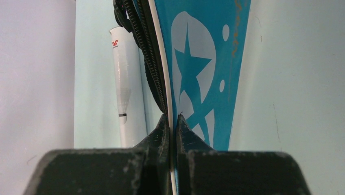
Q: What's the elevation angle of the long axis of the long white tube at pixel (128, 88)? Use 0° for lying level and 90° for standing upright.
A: 1 deg
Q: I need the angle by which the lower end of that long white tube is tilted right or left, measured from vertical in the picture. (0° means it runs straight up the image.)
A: 6 deg right
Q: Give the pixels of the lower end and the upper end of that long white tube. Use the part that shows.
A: (135, 146) and (122, 26)
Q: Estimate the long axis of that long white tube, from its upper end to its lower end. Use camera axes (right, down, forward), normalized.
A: (0.12, 0.99, -0.06)
